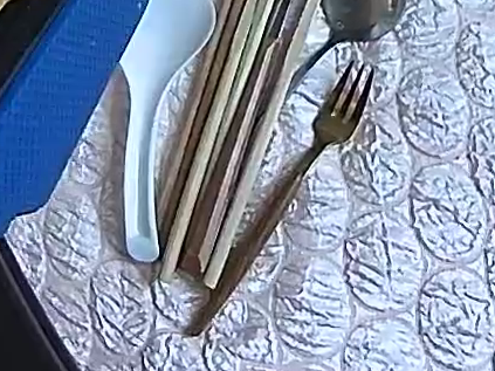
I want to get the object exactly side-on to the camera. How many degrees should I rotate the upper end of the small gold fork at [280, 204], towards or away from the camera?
Turn it 4° towards the camera.
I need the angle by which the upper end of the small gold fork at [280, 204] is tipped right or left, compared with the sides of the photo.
34° right.
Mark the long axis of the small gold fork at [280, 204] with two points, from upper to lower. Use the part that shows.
[369, 66] and [188, 335]
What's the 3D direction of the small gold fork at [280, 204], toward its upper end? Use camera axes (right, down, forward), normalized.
x=0.55, y=-0.83, z=0.07
